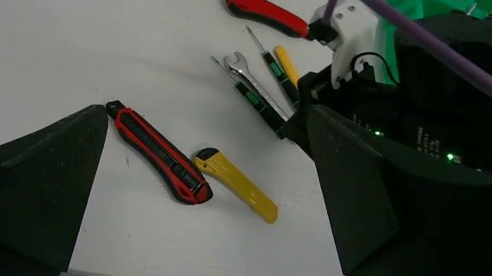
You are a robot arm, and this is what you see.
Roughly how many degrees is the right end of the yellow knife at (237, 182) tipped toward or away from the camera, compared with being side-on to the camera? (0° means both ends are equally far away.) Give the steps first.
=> Ends: right (277, 217); left (199, 150)
Axis, left to right (right, down, forward): x=0.73, y=0.63, z=0.28
Result: Away from the camera by 20°
